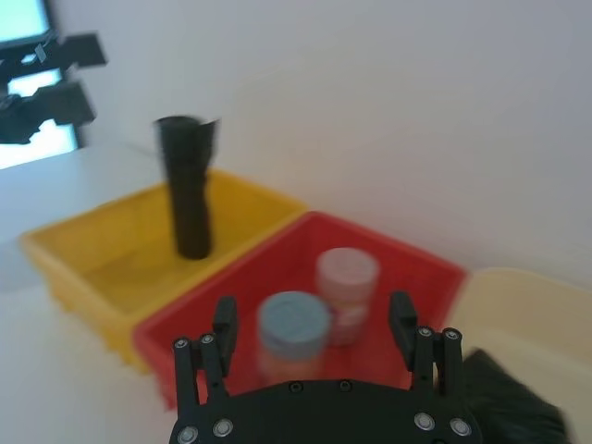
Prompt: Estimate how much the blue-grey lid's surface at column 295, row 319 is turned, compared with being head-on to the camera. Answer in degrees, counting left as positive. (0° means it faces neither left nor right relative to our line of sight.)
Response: -4

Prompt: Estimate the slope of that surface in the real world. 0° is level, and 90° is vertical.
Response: 4 degrees

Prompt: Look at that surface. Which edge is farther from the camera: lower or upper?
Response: Upper

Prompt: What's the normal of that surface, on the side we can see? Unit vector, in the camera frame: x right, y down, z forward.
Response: (0.05, -0.81, -0.59)

